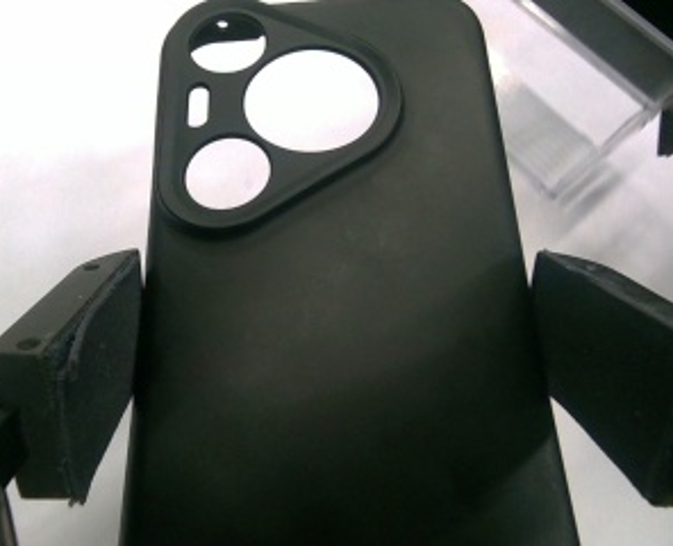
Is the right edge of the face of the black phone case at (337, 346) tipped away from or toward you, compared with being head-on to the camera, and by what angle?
5° away from me
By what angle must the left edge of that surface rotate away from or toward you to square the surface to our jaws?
turn it 1° toward me
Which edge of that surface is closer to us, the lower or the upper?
the lower edge
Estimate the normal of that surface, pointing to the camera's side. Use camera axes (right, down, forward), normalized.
[0.08, -0.34, -0.94]
